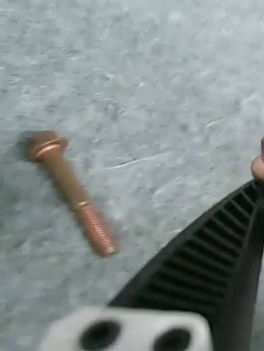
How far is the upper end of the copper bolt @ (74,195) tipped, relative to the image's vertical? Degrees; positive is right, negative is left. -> -31
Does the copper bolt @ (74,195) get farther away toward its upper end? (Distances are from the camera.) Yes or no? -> Yes.
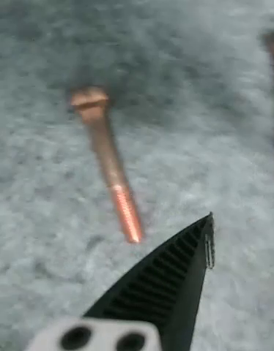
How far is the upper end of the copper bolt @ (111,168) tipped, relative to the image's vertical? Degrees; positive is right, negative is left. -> -19
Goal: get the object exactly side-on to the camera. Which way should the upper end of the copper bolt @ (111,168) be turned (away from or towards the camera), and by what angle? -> Turn it away from the camera by 7 deg.
